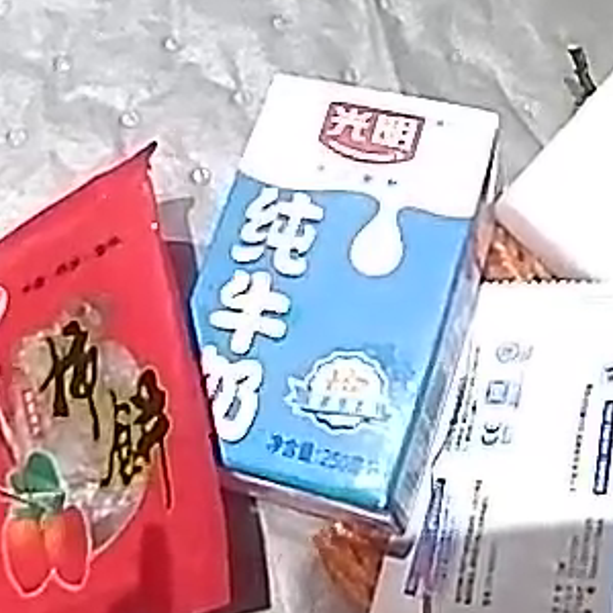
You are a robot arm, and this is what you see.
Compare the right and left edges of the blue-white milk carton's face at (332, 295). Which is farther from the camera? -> left
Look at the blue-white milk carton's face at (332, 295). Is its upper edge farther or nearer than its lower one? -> farther
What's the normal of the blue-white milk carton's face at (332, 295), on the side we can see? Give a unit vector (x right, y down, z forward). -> x=-0.17, y=-0.33, z=-0.93
